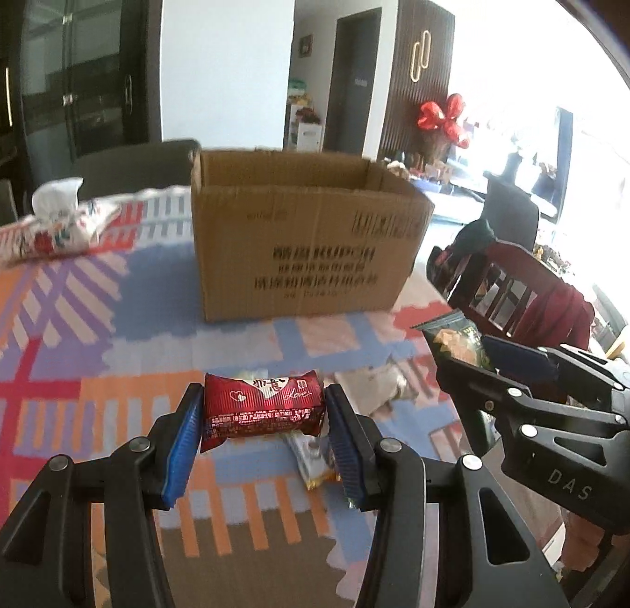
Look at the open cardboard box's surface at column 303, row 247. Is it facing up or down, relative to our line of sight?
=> down
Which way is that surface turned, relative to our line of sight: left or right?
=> right
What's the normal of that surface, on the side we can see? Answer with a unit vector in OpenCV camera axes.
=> [0.27, 0.69, -0.67]
